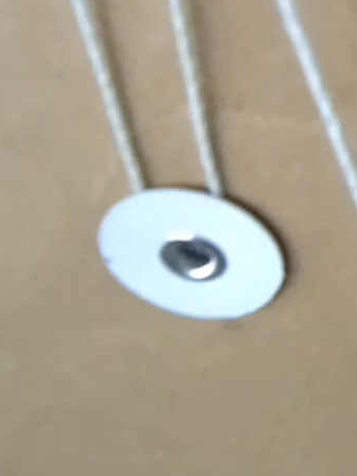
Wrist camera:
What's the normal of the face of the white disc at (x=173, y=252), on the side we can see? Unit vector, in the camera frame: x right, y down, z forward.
(-0.39, 0.68, -0.62)
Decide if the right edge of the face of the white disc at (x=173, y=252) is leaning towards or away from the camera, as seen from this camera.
Towards.
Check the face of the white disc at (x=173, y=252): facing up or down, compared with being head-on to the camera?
Down.
